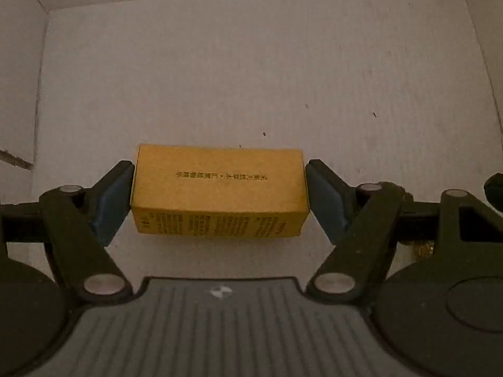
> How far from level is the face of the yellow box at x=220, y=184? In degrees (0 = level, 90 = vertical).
16°.
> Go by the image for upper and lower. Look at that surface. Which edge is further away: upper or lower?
Upper.
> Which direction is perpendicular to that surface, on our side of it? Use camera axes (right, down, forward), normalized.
(0.10, -0.35, -0.93)
